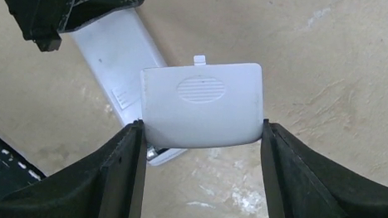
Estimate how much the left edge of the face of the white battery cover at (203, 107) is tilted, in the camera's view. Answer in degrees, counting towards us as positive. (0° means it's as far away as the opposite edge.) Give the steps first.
Normal (right, down, forward): (-0.09, 0.20, -0.98)
Result: -3
